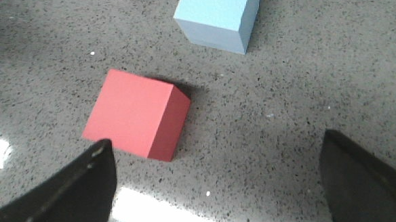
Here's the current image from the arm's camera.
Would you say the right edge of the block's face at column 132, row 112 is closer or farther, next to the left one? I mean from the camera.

closer

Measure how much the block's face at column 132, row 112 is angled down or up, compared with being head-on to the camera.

11 deg up

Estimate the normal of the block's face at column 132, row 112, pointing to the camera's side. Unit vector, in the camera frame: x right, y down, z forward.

(-0.22, -0.18, -0.96)

